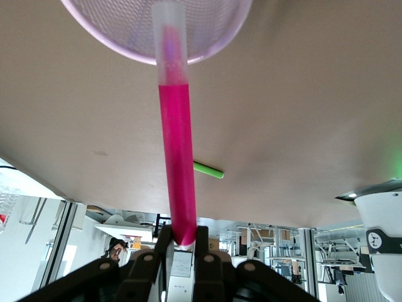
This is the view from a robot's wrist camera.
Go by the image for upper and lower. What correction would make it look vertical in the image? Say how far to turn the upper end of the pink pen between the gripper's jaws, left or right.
Turn it 4° right.
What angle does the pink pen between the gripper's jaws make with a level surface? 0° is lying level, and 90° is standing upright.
45°.
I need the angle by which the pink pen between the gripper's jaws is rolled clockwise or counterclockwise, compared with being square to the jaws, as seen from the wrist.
1° counterclockwise.
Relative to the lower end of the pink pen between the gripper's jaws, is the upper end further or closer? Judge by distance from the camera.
Closer.
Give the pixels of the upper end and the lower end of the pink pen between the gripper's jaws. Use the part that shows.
(x=168, y=2) and (x=184, y=247)
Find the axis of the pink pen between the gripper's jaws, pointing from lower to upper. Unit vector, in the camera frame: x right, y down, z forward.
[-0.03, -0.94, -0.33]
